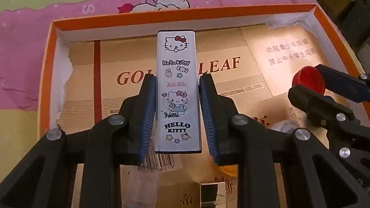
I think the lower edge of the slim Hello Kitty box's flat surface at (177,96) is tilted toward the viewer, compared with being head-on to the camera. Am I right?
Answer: Yes.
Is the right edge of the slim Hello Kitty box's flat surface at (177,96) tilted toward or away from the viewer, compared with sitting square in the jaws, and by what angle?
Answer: Away from the viewer by 4 deg.
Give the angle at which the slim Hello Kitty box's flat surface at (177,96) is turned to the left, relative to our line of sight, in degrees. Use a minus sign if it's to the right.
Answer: -5
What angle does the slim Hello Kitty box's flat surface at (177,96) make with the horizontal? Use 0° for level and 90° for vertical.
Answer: 8 deg.
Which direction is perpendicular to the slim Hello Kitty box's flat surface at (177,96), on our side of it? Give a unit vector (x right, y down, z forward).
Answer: [0.11, -0.22, -0.97]
